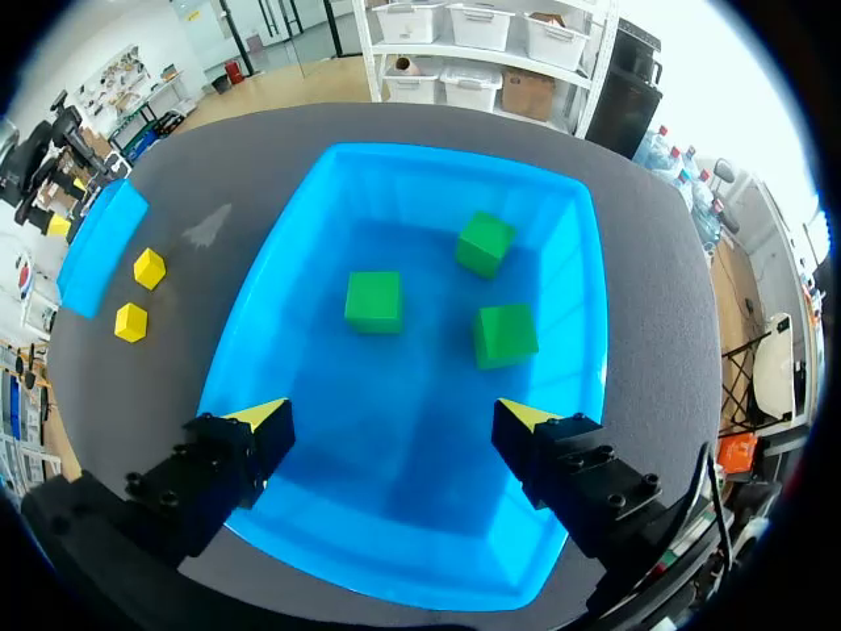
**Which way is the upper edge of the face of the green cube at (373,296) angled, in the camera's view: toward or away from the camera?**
away

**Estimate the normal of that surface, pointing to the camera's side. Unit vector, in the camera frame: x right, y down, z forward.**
x=-0.03, y=-0.29, z=-0.96

